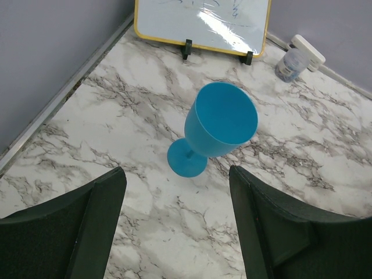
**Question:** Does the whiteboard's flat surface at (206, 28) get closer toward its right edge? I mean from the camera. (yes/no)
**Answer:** No

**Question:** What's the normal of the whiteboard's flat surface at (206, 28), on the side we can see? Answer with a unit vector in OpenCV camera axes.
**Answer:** (0.26, 0.16, -0.95)

